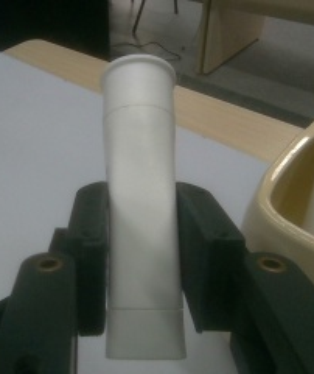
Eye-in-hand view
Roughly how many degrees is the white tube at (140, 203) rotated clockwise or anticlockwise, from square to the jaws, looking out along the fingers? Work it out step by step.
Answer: Ends: upper (135, 55); lower (145, 359)
Axis, lower to upper (right, down, forward): x=-0.05, y=-0.94, z=0.33
Fingers: x=-0.13, y=-0.31, z=0.94
Result: 0 degrees
